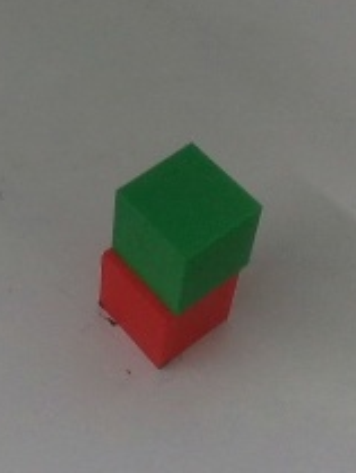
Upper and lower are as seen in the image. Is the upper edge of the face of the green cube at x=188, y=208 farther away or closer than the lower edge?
farther away
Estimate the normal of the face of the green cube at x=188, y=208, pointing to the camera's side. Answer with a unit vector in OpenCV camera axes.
(0.11, -0.50, -0.86)
